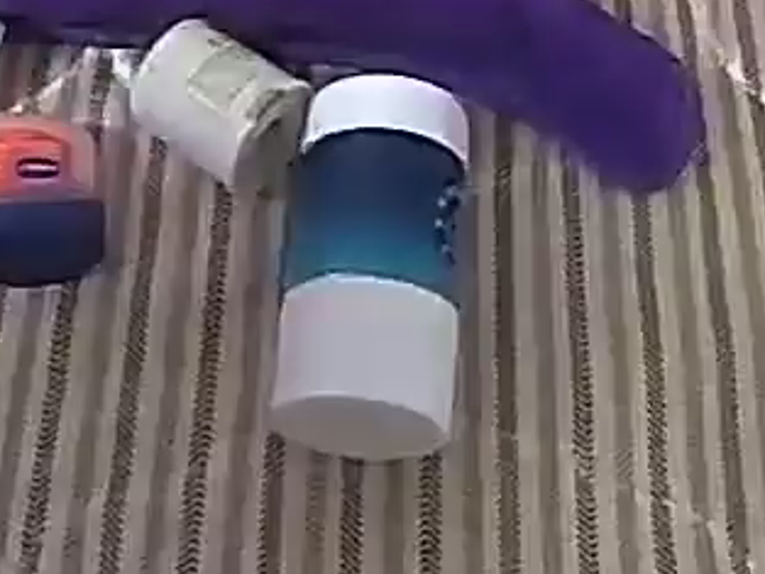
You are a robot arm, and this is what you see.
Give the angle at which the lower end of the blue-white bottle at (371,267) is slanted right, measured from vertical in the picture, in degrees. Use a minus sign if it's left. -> -4
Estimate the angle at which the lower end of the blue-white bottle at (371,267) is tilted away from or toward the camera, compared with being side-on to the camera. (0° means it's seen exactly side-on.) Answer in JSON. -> {"direction": "toward", "degrees": 26}
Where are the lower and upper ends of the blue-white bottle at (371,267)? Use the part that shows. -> (357,460) and (384,74)
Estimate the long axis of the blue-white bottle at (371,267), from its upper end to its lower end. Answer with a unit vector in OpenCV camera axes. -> (-0.06, 0.91, -0.42)
